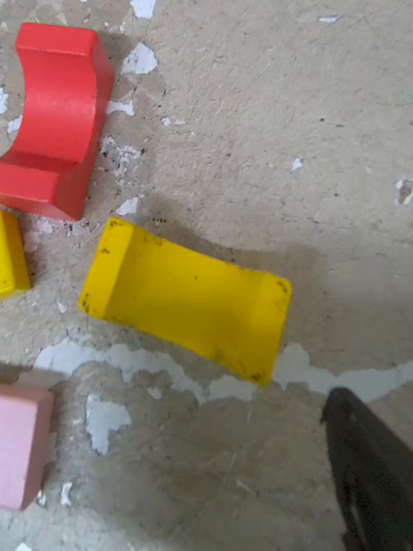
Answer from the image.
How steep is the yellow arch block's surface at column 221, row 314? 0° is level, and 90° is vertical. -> 11°.
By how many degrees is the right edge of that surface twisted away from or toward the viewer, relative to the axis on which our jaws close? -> 17° toward the viewer.
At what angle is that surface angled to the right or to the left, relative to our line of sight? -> 7° to the left.
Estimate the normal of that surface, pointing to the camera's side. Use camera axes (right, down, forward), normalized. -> x=-0.16, y=-0.16, z=-0.97
